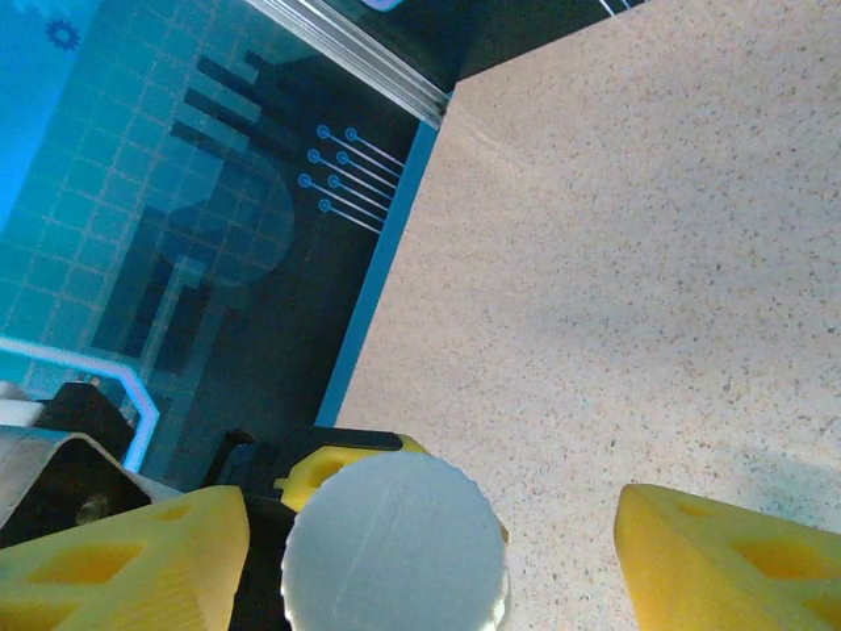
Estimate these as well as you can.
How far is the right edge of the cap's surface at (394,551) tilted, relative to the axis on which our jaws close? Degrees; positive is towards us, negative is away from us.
5
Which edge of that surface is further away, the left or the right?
The left edge
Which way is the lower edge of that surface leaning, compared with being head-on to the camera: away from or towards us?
Towards us
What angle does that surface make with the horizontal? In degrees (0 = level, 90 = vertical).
45°
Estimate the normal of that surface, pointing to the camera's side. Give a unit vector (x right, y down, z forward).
x=-0.10, y=-0.63, z=-0.77
